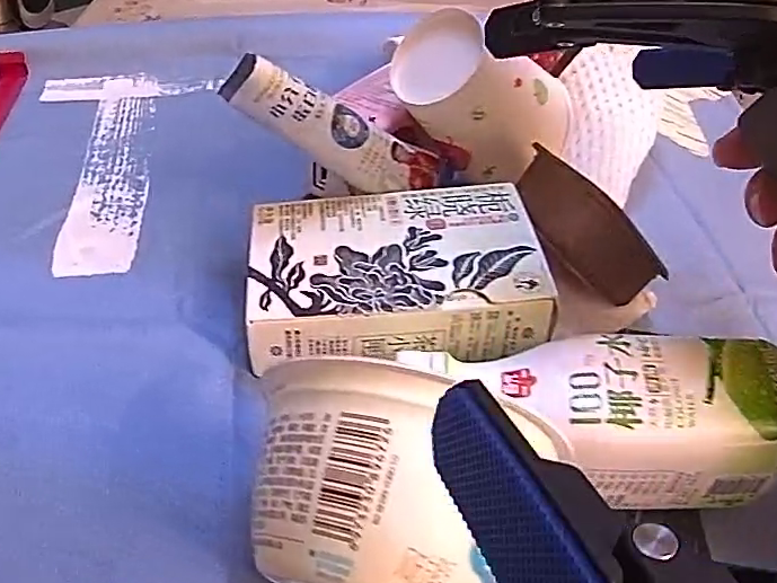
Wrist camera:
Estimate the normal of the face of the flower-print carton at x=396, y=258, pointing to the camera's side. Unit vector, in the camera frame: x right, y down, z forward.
[0.03, -0.70, -0.71]
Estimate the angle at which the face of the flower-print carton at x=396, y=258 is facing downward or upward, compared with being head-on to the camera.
47 degrees up
